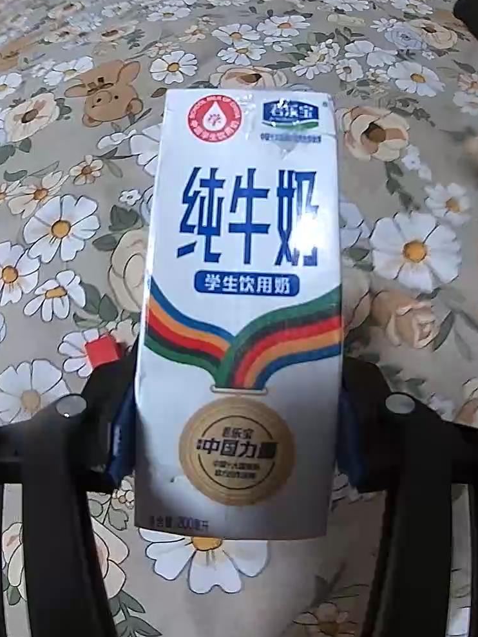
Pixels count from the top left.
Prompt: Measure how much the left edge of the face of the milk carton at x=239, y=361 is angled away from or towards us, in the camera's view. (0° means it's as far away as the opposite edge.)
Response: 1° towards.

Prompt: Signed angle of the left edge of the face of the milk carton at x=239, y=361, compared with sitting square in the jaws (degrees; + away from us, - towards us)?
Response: 0

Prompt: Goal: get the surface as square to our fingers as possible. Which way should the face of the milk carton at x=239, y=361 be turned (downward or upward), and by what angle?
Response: Turn it 31° down.

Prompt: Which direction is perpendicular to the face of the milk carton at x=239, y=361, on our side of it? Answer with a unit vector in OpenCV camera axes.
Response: (0.01, -0.06, -1.00)

